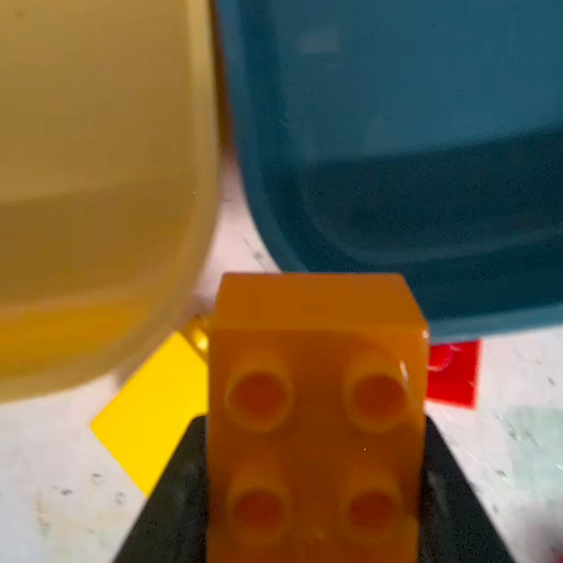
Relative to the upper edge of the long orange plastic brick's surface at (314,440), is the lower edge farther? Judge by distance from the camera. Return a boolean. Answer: True
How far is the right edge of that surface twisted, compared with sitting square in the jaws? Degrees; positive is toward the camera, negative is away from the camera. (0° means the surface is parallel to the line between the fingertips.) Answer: 1
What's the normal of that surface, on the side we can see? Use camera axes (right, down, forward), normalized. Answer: x=-0.05, y=0.32, z=-0.95
